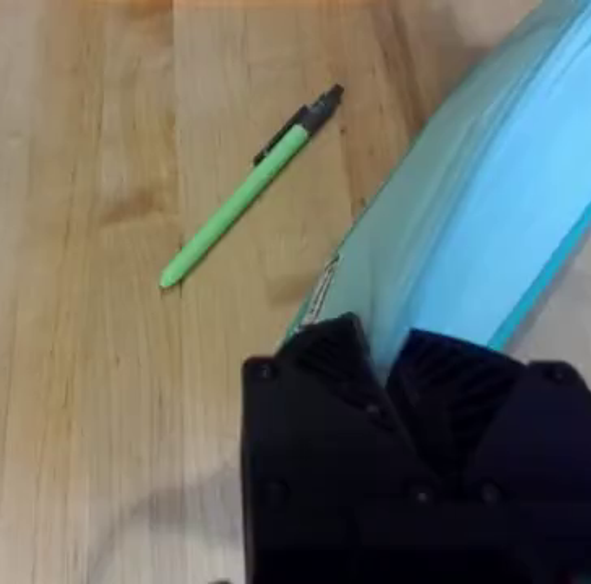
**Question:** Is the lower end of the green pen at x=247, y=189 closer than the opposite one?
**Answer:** yes

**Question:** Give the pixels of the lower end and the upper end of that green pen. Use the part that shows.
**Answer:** x=163, y=287 and x=338, y=83

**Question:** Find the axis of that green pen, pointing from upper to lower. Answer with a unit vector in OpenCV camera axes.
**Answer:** x=-0.61, y=0.76, z=-0.23

